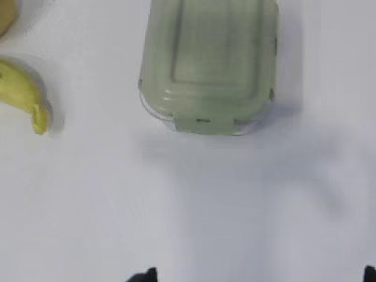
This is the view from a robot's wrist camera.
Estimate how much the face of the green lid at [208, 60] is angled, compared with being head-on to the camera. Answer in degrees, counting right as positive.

-3

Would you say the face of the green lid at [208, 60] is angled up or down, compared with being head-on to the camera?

up

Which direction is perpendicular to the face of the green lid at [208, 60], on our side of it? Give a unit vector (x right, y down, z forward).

x=-0.10, y=-0.43, z=-0.90

